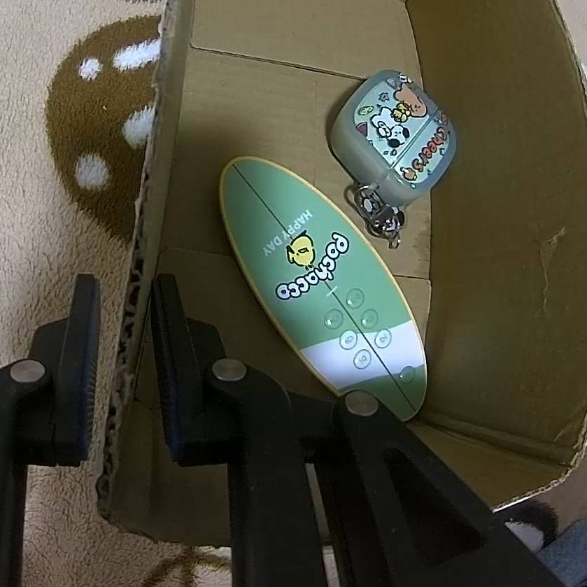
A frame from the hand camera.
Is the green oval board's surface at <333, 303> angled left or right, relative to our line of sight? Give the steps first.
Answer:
Normal (right, down, forward): [0.30, 0.05, -0.95]
Result: right
